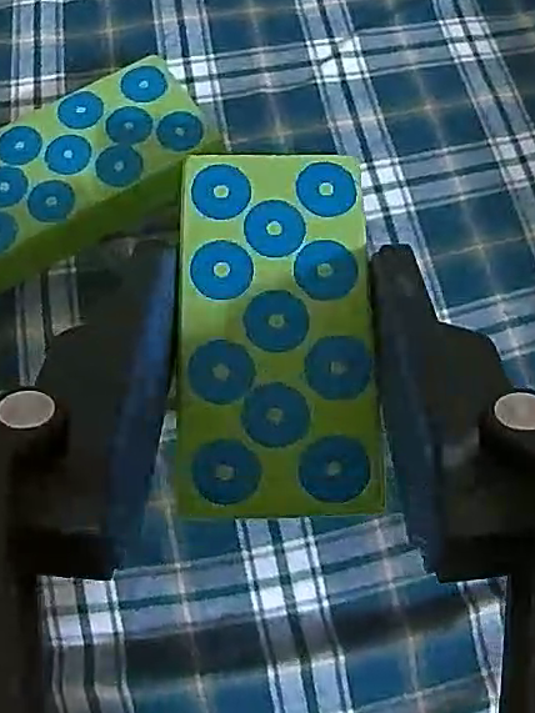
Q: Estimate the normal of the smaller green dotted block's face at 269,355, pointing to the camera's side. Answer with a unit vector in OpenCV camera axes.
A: [0.02, -0.18, -0.98]
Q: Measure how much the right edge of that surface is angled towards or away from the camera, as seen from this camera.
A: 1° away from the camera
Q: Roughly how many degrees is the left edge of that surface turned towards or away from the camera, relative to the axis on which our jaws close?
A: 0°
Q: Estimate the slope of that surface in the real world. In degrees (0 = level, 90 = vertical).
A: 7°
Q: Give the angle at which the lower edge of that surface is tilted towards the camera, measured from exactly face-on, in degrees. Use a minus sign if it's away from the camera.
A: 10
